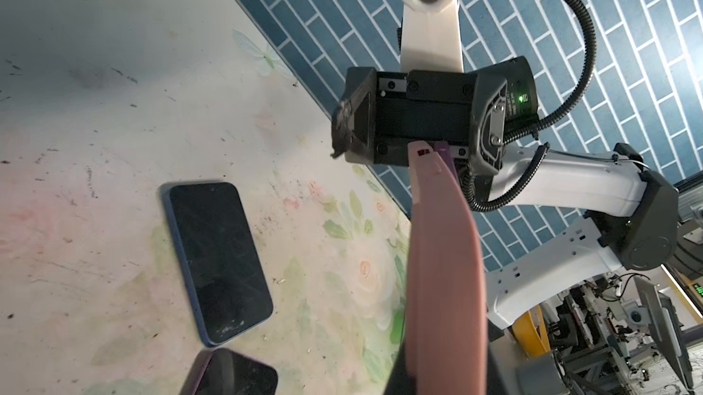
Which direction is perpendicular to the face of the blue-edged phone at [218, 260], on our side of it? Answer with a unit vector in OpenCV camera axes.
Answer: (0.72, -0.42, -0.55)
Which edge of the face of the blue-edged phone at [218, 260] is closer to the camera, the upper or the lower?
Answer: Lower.
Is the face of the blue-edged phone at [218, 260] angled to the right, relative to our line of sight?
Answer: Yep.
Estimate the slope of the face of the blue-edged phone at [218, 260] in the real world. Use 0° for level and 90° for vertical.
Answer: 2°.
